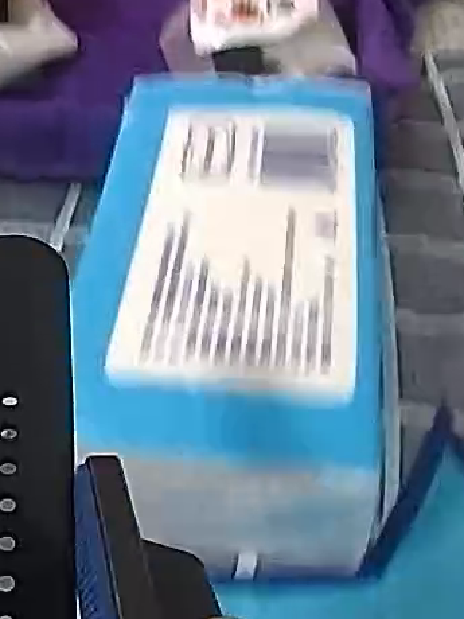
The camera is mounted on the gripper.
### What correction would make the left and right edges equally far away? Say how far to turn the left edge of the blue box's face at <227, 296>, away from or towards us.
Turn it towards us by 1 deg

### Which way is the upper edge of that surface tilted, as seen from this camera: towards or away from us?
Away

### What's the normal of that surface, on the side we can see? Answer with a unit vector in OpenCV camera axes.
(0.00, -0.65, -0.76)

